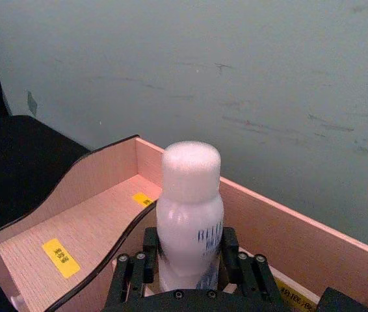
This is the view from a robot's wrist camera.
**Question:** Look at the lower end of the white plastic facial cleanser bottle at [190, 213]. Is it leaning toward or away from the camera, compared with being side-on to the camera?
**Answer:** Away.

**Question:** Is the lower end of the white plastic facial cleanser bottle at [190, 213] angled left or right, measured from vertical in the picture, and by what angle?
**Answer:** 4 deg left.

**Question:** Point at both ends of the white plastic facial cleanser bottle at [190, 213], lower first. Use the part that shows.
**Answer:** [184, 293] and [194, 141]

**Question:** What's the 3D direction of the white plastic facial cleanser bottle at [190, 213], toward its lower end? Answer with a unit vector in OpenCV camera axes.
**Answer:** (-0.05, 0.94, 0.33)

